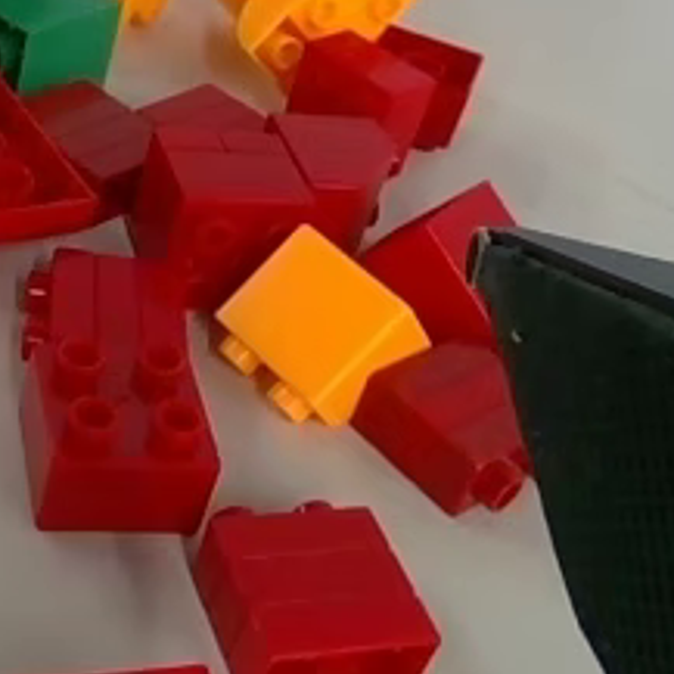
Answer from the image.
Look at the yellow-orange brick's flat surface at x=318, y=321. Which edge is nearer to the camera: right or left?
right
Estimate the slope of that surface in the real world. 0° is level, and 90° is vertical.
42 degrees
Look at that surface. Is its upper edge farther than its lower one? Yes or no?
yes
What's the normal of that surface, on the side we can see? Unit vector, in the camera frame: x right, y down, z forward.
(-0.14, -0.28, -0.95)
